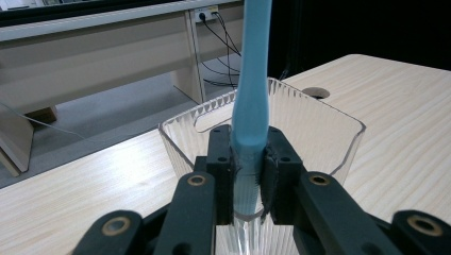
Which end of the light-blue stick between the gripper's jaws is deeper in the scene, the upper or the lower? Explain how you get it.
Ends: upper x=259, y=0; lower x=243, y=214
Axis, lower to upper (right, down, forward): x=0.03, y=-0.94, z=-0.34
Result: The lower end
